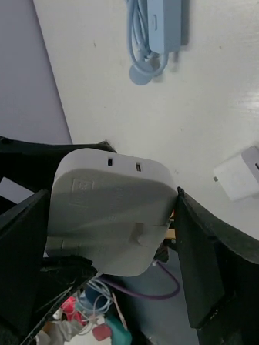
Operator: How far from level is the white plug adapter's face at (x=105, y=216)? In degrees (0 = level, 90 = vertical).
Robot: 57 degrees
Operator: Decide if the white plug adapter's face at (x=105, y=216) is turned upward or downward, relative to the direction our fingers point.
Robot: up
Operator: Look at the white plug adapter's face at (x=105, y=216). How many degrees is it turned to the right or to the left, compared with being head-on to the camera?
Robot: right by 2 degrees
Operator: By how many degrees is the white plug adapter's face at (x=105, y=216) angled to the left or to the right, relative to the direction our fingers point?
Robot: right by 6 degrees
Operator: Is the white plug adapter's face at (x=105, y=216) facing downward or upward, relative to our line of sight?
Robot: down
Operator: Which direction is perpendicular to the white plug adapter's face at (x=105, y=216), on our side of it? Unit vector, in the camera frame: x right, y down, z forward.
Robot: [0.10, 0.49, -0.87]
